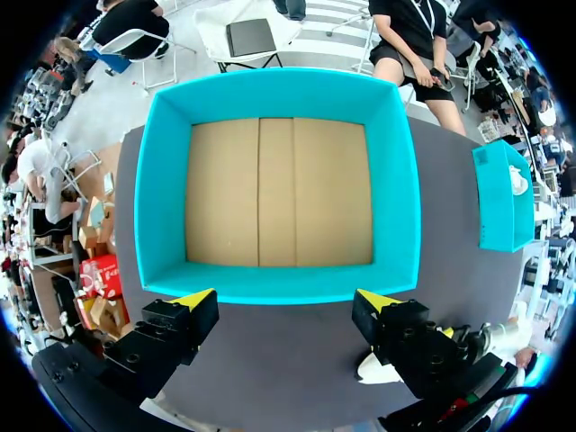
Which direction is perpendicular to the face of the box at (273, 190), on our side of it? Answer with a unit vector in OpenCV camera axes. (0.02, -0.02, -1.00)
